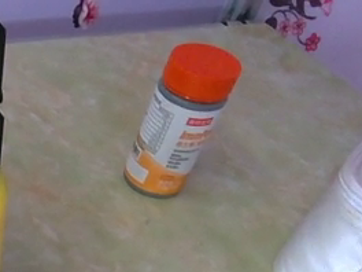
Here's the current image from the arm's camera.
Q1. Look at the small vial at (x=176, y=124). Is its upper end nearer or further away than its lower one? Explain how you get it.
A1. Ends: upper (x=212, y=45); lower (x=144, y=193)
Axis, lower to upper (right, down, forward): [0.34, -0.83, -0.45]
Result: nearer

